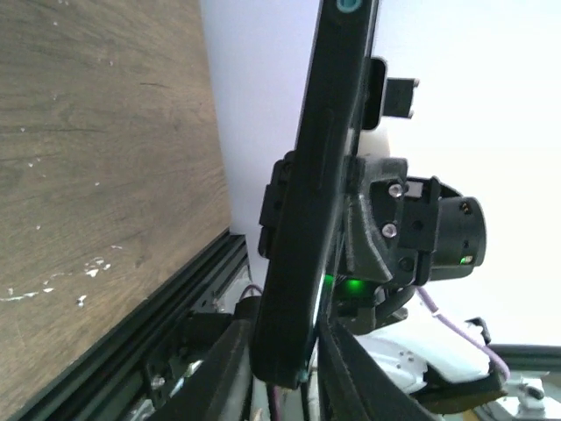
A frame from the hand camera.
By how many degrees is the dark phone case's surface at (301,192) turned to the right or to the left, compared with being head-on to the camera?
Left by 11°
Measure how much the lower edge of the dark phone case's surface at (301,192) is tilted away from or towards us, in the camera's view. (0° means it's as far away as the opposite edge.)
Towards by 7°
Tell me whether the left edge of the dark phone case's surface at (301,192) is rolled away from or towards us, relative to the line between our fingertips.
Away
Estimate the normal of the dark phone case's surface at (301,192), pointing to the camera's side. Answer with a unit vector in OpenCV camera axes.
x=-0.25, y=-0.07, z=-0.97
